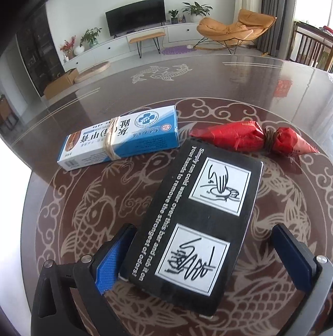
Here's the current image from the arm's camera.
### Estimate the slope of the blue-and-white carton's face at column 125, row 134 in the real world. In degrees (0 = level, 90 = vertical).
1 degree

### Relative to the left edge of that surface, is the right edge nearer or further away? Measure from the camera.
nearer

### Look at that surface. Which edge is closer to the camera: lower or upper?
lower

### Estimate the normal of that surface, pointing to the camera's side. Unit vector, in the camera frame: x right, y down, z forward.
x=-0.21, y=-0.52, z=-0.83

